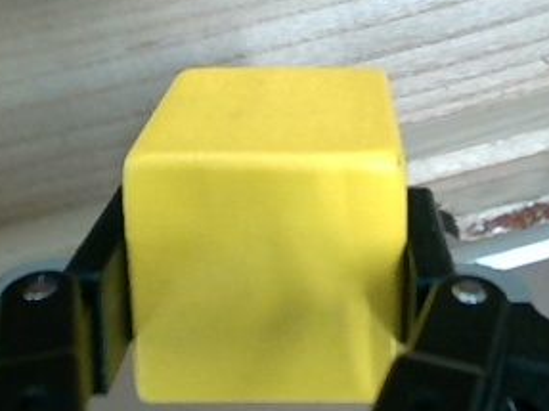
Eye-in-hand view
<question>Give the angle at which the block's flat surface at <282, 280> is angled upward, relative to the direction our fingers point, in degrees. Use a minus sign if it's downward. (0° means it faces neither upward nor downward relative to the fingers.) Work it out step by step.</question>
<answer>Normal (right, down, forward): (-0.07, 0.45, -0.89)
Fingers: (0.06, -0.42, 0.90)
Result: -2</answer>
